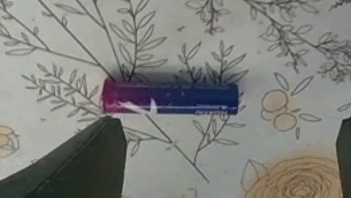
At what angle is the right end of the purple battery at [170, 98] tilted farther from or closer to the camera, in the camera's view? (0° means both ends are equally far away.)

0°

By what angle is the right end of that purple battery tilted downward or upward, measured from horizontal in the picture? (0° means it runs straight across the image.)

1° downward

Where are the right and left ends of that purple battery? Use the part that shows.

[238, 99] and [101, 97]

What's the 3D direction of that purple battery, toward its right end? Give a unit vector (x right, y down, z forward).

x=1.00, y=0.02, z=0.01

